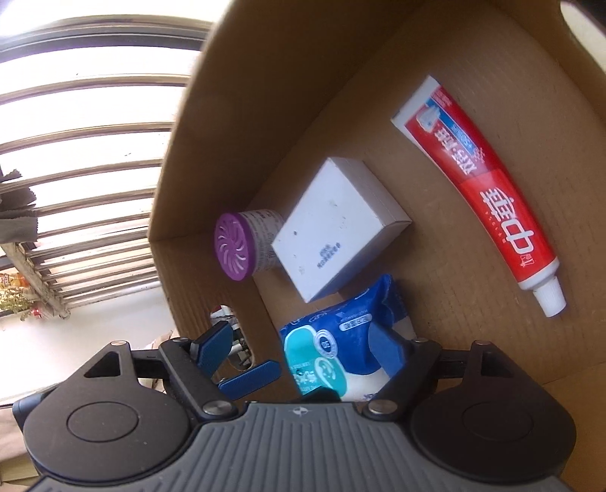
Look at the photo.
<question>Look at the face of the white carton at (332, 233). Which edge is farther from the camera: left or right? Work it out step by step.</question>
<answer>Normal (right, down, forward): x=-0.74, y=0.15, z=-0.65
Result: The left edge</answer>
